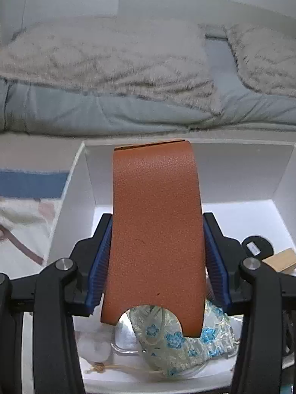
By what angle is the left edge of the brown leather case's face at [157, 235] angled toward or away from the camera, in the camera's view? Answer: 0 deg.
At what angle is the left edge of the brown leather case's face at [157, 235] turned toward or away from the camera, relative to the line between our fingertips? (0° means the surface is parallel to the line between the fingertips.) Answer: 2 deg away.
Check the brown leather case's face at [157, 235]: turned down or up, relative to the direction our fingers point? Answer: Up.
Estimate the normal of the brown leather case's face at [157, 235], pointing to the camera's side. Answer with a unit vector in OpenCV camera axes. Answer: [-0.05, -0.30, -0.95]
